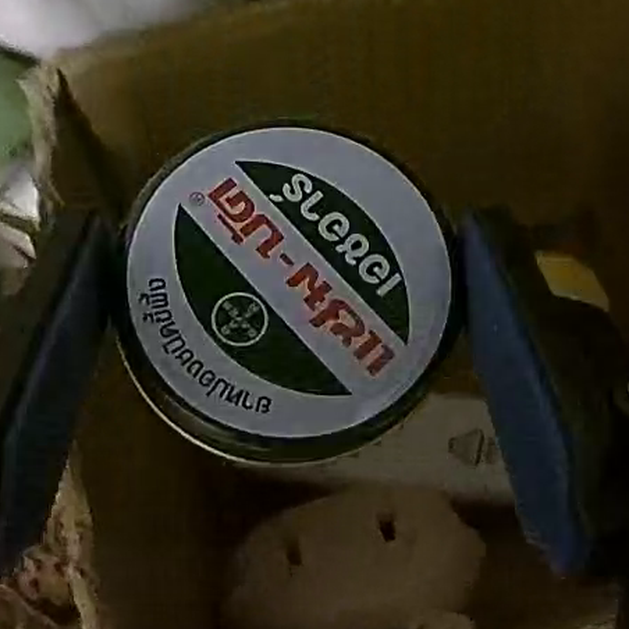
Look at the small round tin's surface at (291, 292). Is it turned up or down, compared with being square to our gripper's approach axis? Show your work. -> Normal (right, down, forward): (0.11, -0.12, -0.99)
Fingers: (-0.05, -0.58, 0.81)
Result: Up
